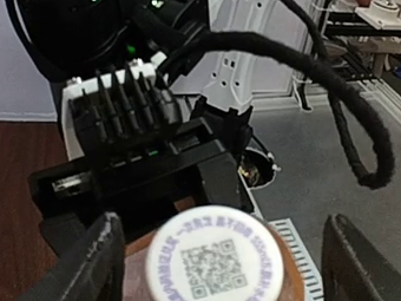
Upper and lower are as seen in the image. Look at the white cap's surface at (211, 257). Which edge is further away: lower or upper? the upper edge
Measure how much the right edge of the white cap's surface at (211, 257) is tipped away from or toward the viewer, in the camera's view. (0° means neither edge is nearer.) 6 degrees away from the viewer
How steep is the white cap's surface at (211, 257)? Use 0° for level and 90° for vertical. 22 degrees
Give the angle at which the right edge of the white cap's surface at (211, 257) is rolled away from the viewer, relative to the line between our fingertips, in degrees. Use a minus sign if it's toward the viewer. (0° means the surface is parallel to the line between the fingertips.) 7
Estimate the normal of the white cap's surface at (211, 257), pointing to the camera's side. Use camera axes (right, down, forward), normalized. x=0.09, y=-0.44, z=-0.89
